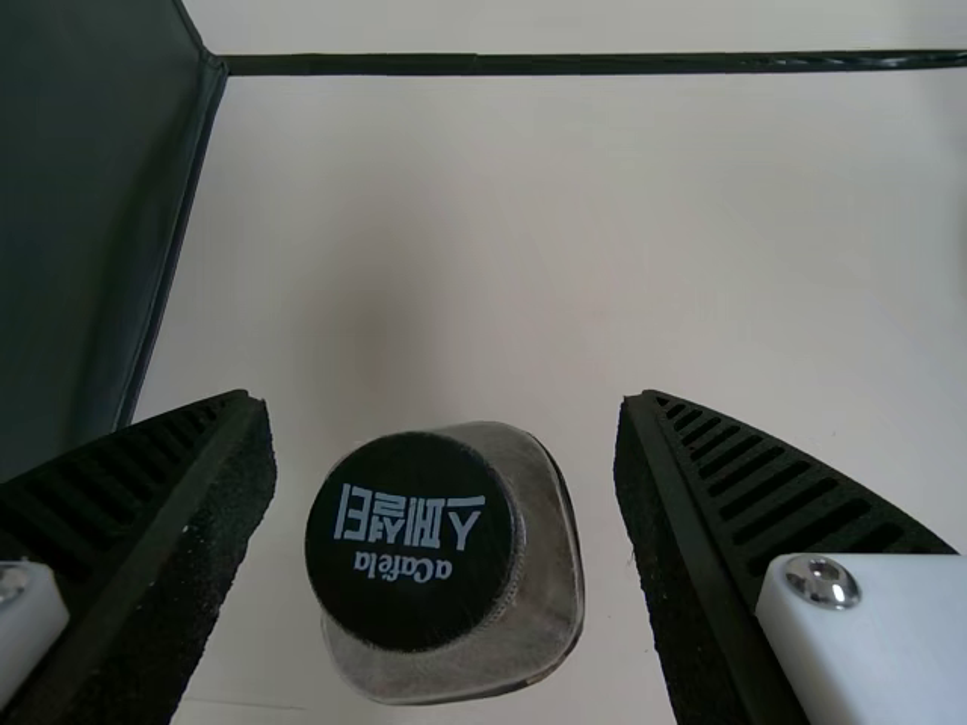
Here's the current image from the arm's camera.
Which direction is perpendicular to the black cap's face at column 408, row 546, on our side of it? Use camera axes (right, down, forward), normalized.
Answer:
(-0.07, -0.34, -0.94)
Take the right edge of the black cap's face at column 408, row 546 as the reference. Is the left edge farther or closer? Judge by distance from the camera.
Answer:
farther
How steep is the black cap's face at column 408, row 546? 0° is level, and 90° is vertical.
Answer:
1°
